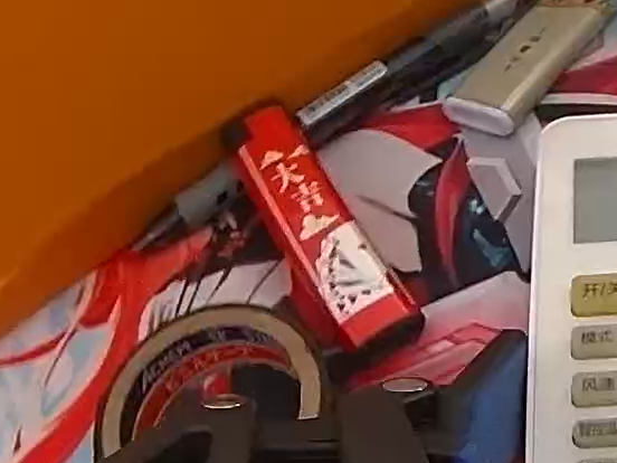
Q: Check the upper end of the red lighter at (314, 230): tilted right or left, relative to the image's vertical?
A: Left.
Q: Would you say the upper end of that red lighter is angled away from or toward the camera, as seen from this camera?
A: Away.
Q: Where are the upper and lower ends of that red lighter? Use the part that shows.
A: (253, 113) and (380, 344)
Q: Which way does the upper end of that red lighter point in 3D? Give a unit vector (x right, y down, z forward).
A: [-0.38, -0.69, 0.61]
